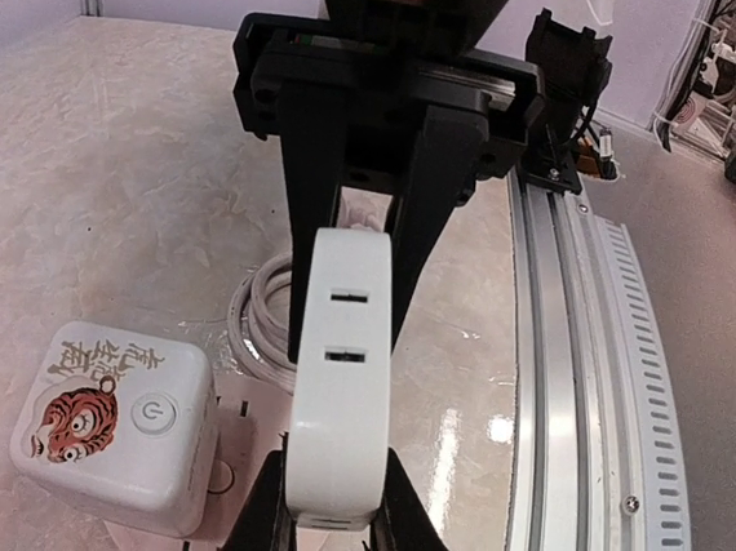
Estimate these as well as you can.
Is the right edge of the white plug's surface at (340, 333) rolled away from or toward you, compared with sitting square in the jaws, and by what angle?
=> away by 3 degrees
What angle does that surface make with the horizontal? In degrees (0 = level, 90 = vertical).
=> 8 degrees
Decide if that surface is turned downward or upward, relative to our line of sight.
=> up
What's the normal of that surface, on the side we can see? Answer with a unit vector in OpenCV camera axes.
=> (0.10, -0.60, -0.80)
